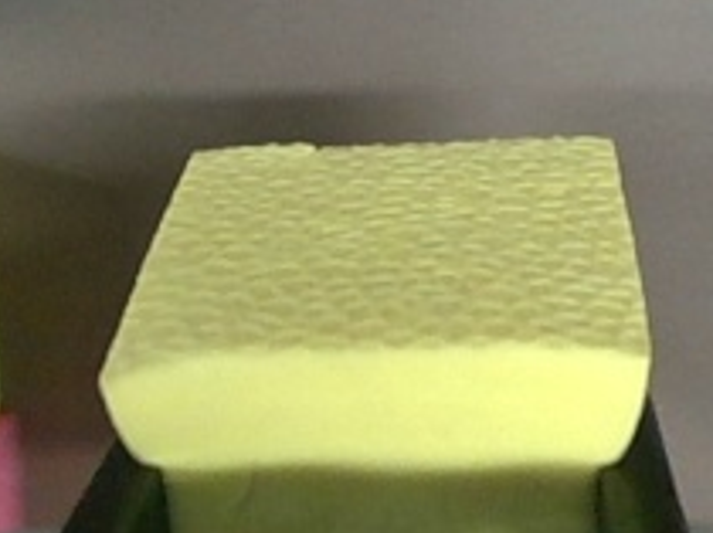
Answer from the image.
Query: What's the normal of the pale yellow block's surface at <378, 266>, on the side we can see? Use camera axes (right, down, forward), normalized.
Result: (-0.03, -0.89, -0.45)
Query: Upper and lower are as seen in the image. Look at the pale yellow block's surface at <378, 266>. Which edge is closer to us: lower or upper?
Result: Lower.
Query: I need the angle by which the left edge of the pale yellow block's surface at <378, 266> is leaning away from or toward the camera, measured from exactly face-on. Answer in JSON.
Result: {"direction": "away", "degrees": 3}
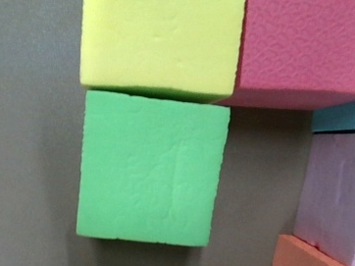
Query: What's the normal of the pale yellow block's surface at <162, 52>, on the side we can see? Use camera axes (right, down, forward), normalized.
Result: (0.15, -0.01, -0.99)
